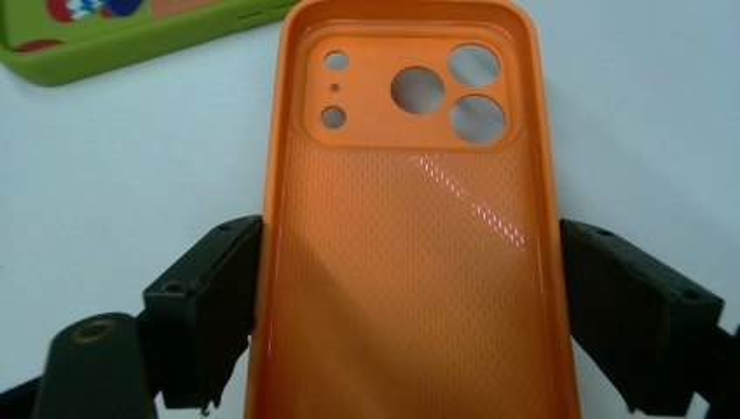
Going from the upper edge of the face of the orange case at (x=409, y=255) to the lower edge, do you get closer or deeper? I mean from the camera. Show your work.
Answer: Normal (right, down, forward): [-0.01, -0.30, -0.95]
Result: closer
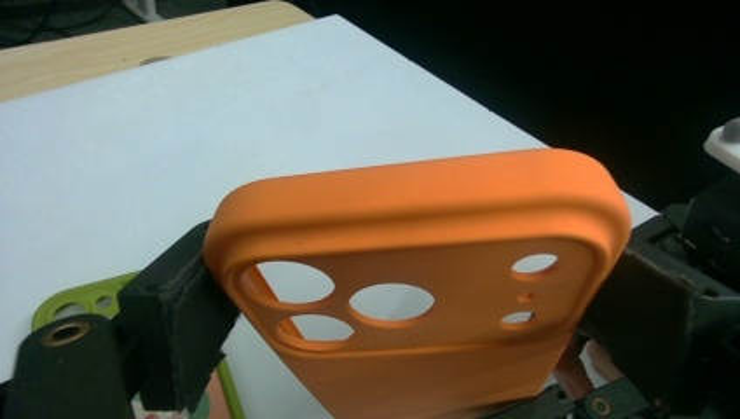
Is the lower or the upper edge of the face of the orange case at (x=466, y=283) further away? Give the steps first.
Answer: Normal (right, down, forward): [-0.02, 0.71, -0.71]
Result: lower
